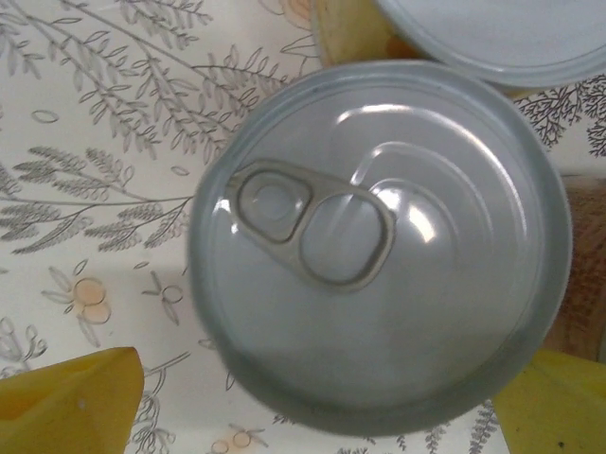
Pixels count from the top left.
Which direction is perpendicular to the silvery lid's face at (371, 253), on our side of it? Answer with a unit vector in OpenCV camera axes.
x=0.03, y=0.15, z=-0.99
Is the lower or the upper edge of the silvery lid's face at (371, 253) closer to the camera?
Upper
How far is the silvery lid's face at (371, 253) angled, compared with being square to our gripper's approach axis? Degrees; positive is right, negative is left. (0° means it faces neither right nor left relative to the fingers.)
3
